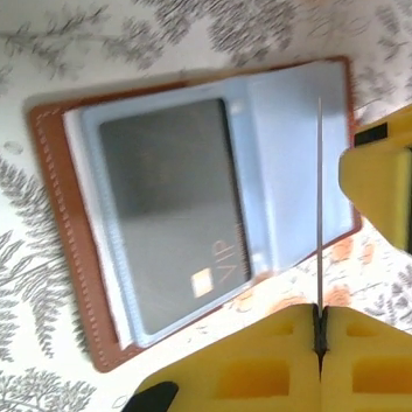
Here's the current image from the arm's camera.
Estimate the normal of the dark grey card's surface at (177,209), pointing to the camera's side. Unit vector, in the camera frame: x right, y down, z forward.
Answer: [0.52, 0.22, -0.83]
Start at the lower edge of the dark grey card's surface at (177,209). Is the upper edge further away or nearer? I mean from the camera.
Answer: Nearer.
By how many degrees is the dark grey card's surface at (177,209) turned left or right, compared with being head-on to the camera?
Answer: 29 degrees right.
